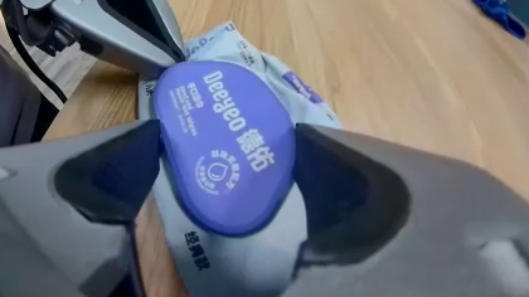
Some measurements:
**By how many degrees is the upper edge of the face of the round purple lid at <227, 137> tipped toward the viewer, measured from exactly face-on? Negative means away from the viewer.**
-17

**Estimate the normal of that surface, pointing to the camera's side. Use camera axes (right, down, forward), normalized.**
(0.09, -0.24, -0.97)

